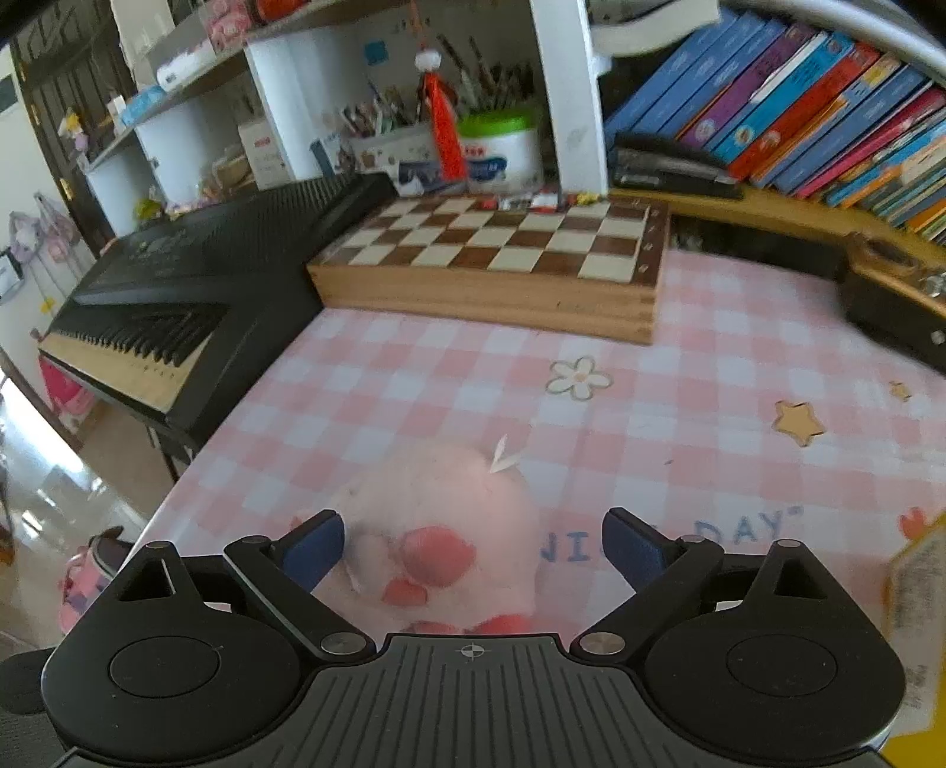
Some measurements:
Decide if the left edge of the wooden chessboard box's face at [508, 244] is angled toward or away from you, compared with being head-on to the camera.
away

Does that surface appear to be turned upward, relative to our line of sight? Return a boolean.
true

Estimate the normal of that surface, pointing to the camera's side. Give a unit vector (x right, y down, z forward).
[-0.19, -0.69, -0.69]

